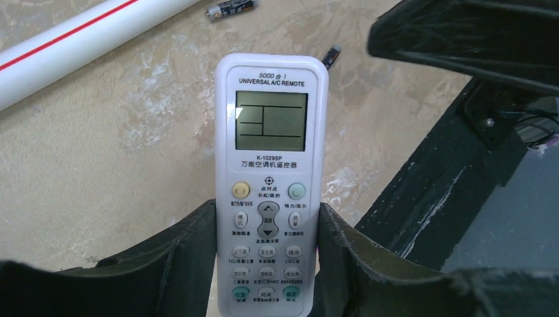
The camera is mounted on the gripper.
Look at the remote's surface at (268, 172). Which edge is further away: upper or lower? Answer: Lower
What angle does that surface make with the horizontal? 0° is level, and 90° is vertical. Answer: 19°
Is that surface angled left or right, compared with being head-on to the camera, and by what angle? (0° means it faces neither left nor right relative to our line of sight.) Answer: Right by 1°
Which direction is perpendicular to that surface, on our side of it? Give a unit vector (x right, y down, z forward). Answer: (0.06, 0.16, -0.98)
